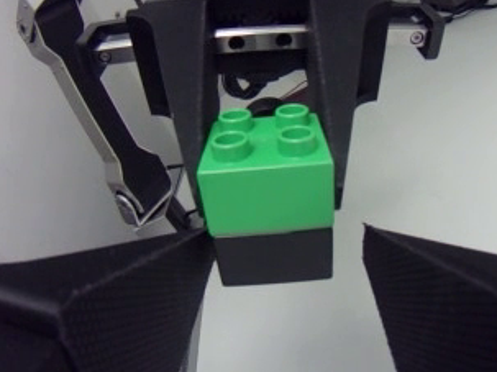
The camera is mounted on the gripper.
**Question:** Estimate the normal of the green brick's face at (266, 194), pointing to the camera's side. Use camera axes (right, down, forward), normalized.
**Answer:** [-0.05, 0.55, -0.83]

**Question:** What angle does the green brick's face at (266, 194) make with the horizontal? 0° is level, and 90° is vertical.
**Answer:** 87 degrees

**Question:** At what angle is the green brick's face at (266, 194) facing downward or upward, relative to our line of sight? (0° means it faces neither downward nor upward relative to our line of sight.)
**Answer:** Down by 35 degrees

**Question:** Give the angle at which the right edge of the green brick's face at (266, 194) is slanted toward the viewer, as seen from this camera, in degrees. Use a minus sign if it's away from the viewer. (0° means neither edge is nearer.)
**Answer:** 0

